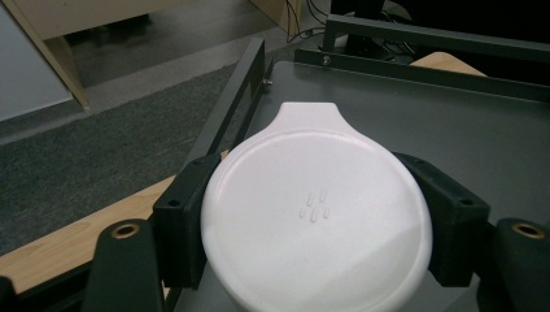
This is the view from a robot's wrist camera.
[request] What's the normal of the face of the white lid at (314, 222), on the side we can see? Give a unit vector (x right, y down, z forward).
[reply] x=-0.03, y=-0.54, z=-0.84
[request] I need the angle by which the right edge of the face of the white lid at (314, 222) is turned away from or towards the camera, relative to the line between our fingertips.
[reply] Towards the camera by 1 degree
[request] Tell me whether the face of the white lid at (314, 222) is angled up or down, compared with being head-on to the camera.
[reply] Up
